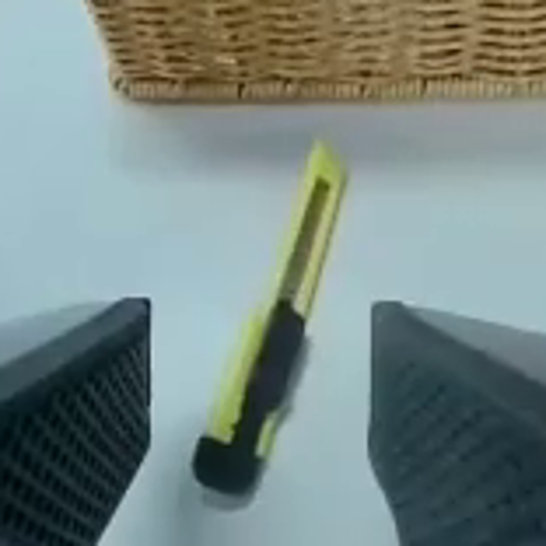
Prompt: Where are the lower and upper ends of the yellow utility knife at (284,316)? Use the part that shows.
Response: (224,496) and (335,148)

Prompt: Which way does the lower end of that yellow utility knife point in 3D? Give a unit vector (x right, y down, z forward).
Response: [-0.30, 0.86, -0.41]

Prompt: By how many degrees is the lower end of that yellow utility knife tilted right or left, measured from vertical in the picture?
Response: 18 degrees left.

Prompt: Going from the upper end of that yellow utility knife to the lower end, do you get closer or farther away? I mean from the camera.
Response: Closer.

